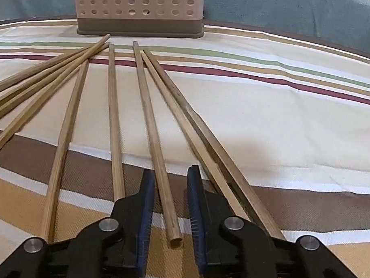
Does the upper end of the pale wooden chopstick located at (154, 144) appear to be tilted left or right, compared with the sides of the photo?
Left.

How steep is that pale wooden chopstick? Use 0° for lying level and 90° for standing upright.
1 degree.

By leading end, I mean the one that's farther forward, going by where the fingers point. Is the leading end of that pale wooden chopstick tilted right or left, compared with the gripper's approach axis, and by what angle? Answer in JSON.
{"direction": "left", "degrees": 11}

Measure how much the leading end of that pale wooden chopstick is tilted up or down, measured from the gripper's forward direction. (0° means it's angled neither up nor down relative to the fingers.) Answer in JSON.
{"direction": "up", "degrees": 22}

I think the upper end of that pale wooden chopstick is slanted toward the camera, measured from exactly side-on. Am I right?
No.

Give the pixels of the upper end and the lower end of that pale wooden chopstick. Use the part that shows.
(135, 41) and (176, 245)

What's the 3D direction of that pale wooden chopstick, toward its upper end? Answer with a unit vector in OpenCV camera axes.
(-0.23, -0.67, 0.71)

